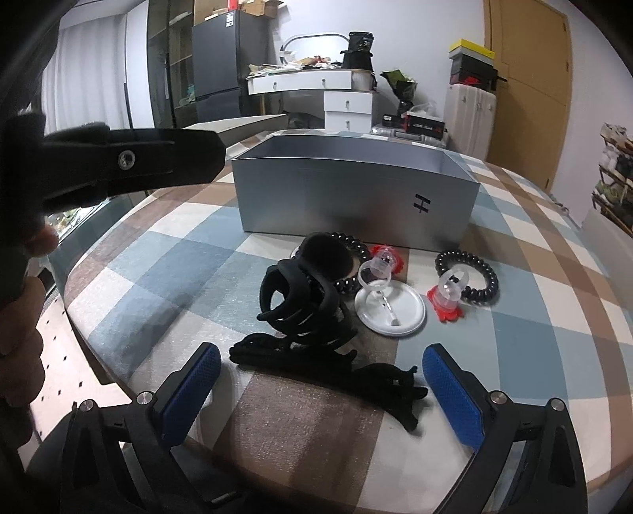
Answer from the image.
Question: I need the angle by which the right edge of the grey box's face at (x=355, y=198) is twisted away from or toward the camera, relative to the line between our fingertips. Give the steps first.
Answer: Normal (right, down, forward): [-0.17, 0.61, -0.78]
Line between the fingertips: [1.00, 0.00, -0.03]
Result: 8° toward

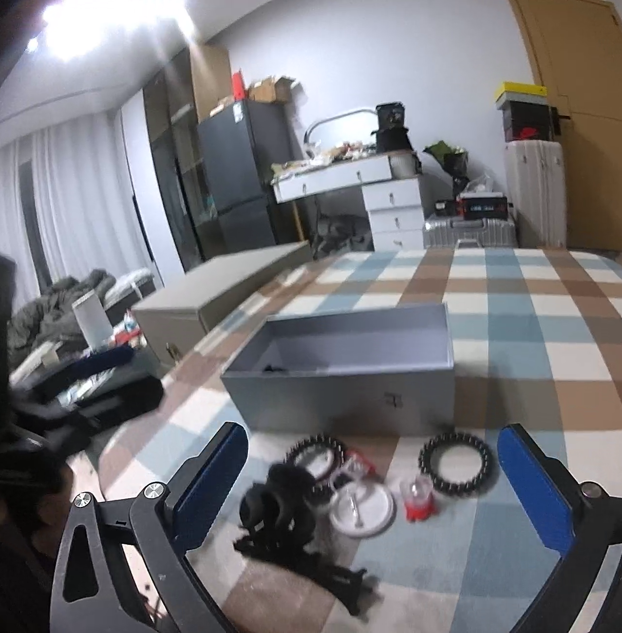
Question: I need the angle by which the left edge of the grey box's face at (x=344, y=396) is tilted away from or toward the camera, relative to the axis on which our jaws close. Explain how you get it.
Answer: Normal (right, down, forward): [-0.31, 0.45, -0.84]
Line between the fingertips: [0.98, 0.00, -0.21]
Result: 8° away

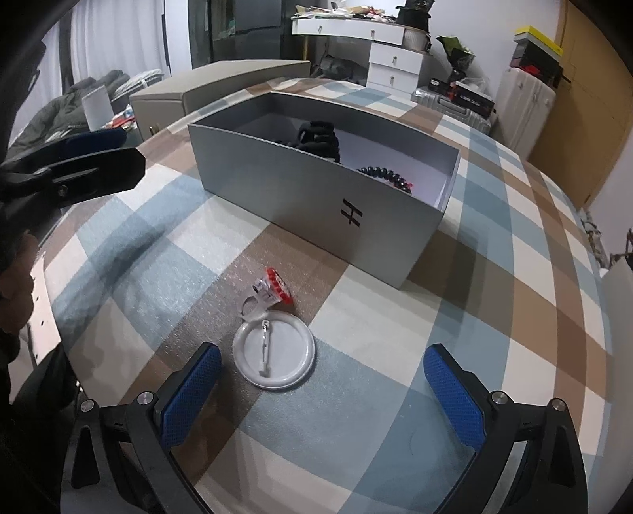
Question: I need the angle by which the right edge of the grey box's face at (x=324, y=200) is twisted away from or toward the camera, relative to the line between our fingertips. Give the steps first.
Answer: Normal (right, down, forward): [-0.53, 0.64, -0.55]
Line between the fingertips: [1.00, 0.00, -0.03]
Result: 31° toward

